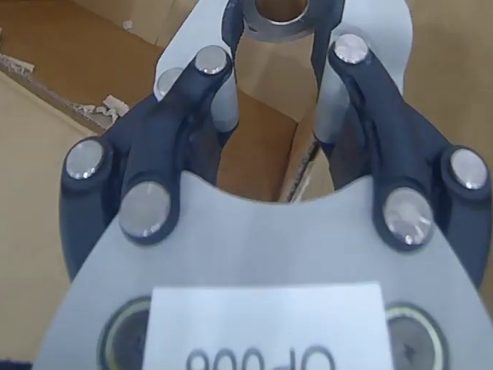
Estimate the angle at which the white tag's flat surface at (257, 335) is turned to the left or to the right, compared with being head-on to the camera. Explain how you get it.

Normal (right, down, forward): (-0.07, -0.40, -0.91)
Result: 3 degrees left

